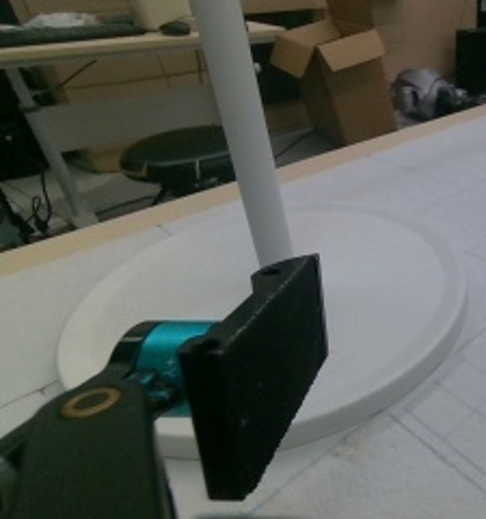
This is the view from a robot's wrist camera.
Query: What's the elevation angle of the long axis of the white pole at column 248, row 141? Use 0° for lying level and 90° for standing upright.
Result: 88 degrees
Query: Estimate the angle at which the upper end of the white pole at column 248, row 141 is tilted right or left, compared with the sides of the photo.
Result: 14 degrees left
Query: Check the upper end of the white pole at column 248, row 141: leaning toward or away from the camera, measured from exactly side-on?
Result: toward
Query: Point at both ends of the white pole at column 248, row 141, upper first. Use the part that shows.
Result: column 214, row 0 and column 278, row 263
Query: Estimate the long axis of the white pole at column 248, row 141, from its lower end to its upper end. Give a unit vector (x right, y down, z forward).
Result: [-0.23, -0.86, -0.46]
